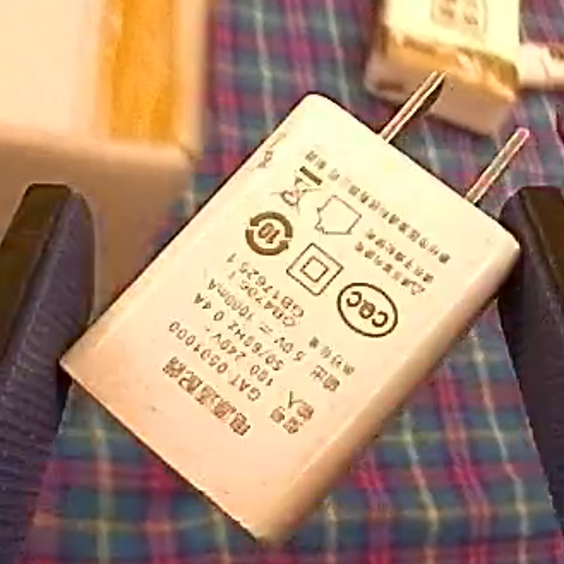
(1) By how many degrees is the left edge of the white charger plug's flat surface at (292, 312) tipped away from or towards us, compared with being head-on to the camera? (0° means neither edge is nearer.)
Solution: 1 degree away
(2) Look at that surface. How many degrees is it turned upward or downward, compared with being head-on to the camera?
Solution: 14 degrees up
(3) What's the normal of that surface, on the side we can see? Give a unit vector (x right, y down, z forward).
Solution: x=-0.03, y=-0.28, z=-0.96
